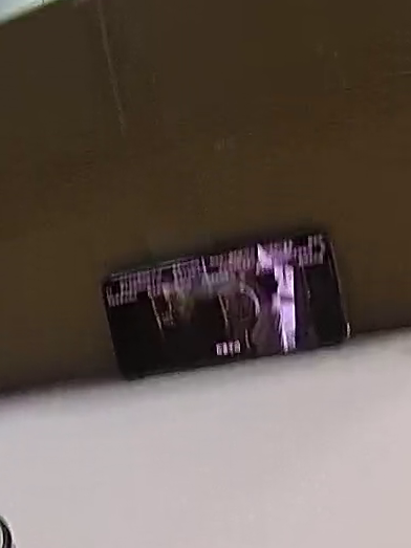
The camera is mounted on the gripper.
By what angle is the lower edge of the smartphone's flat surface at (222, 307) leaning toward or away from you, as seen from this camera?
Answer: 0°.
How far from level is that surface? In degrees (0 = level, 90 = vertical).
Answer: 78°.
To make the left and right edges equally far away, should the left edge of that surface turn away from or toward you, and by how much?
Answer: Turn it 14° toward me.
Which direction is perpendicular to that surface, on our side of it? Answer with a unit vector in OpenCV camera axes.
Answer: x=-0.27, y=-0.03, z=-0.96
